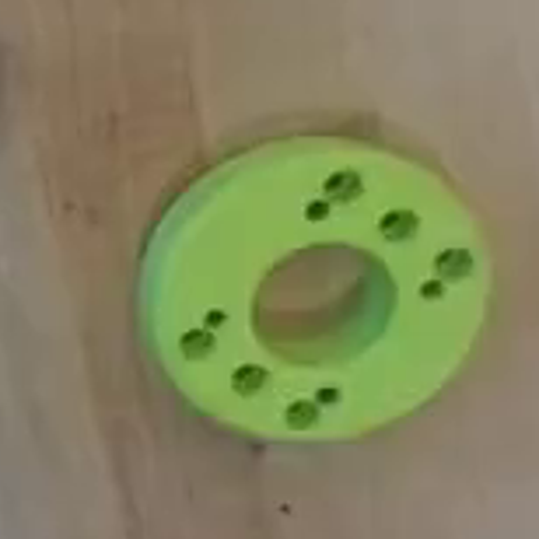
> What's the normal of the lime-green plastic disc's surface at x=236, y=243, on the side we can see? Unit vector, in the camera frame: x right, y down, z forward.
x=0.35, y=0.33, z=-0.88
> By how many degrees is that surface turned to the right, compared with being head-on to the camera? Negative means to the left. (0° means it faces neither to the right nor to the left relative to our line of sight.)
21
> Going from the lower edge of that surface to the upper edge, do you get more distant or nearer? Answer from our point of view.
Nearer
